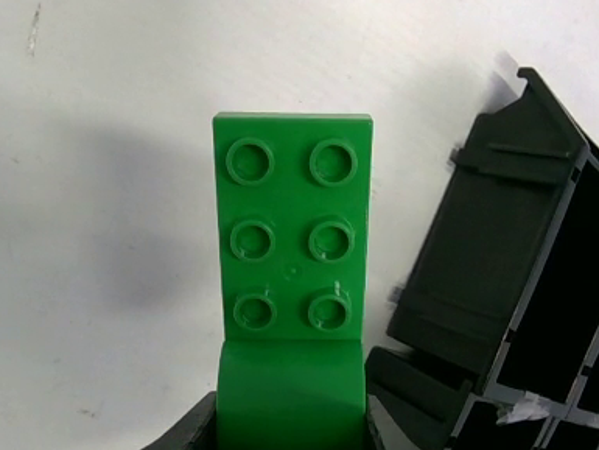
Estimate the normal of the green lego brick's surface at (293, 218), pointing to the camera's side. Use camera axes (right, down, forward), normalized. (0.02, 0.26, -0.96)
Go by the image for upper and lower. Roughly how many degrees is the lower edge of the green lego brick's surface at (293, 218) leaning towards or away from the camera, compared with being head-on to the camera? Away from the camera by 15 degrees.
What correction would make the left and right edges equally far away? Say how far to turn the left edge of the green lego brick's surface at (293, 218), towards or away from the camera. Turn it away from the camera by 1 degree.
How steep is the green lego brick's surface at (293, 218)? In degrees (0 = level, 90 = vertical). 37 degrees.
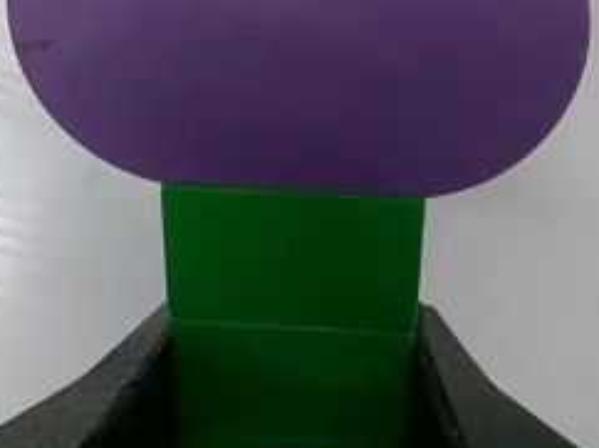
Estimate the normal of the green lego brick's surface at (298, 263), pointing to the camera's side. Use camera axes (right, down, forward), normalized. (-0.08, 0.52, -0.85)
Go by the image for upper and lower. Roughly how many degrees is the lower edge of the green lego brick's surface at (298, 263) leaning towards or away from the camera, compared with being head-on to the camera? Away from the camera by 34 degrees.
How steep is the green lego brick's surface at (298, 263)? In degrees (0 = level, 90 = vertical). 24 degrees.
